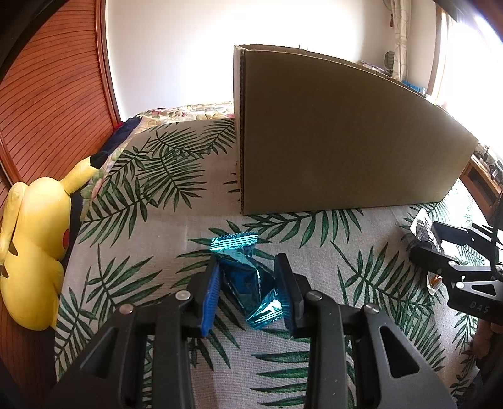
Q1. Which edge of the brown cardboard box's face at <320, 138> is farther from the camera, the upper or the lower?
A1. the lower edge

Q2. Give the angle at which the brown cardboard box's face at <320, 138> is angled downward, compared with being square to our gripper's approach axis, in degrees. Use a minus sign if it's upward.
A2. 36

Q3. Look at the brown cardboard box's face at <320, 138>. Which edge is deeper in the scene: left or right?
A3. the right edge

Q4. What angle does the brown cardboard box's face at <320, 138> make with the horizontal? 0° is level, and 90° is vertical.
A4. 88°

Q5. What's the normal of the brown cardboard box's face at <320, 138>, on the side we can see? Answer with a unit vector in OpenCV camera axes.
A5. [0.09, 0.77, -0.63]

